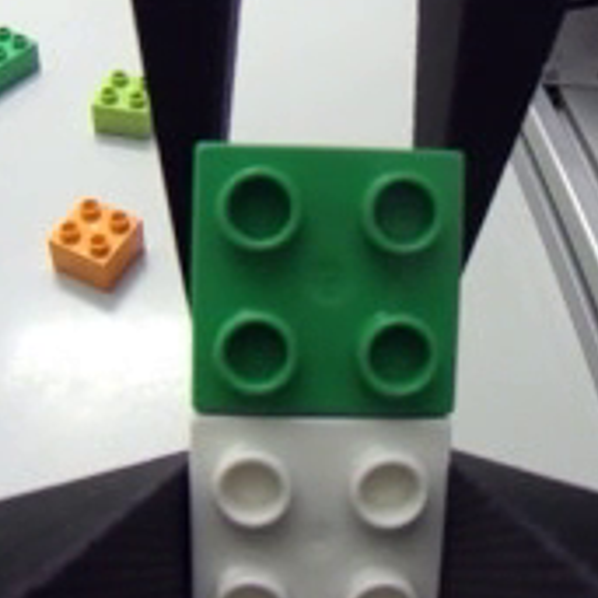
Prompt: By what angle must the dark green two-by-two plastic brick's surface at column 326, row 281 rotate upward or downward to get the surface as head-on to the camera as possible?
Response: Turn it 1° downward.

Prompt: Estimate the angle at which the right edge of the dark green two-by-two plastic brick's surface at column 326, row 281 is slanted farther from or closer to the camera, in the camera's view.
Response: 2° farther from the camera.

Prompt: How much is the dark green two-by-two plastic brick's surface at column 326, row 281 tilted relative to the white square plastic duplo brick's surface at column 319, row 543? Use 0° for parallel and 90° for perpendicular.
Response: 3°.

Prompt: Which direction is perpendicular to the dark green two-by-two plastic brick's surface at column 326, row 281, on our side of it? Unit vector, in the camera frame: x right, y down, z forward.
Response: (0.01, 0.00, -1.00)

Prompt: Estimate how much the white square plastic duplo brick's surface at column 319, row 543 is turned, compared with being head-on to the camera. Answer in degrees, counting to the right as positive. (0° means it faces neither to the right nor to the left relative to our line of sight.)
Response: 1

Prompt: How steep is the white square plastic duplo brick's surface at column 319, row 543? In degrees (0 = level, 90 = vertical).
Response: 42°.

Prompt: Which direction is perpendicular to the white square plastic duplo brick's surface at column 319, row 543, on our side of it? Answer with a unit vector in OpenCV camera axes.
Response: (-0.01, 0.05, -1.00)

